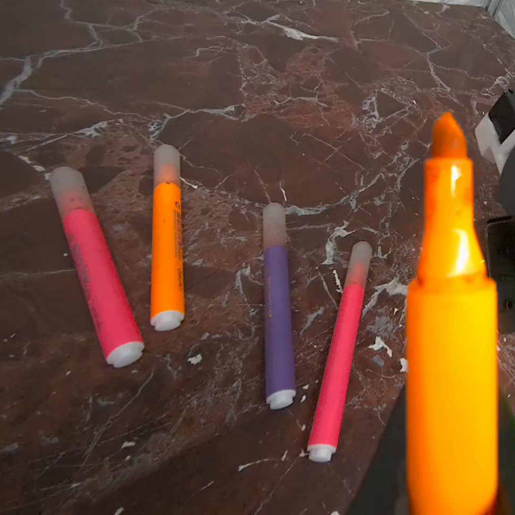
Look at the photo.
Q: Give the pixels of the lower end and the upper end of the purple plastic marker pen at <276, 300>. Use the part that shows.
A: <281, 408> and <272, 203>
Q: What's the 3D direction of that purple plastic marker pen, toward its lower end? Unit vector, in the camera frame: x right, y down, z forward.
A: (0.04, 0.86, -0.52)
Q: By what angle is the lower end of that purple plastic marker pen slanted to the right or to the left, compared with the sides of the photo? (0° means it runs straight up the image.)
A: 2° right
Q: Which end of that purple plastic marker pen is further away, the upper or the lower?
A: upper
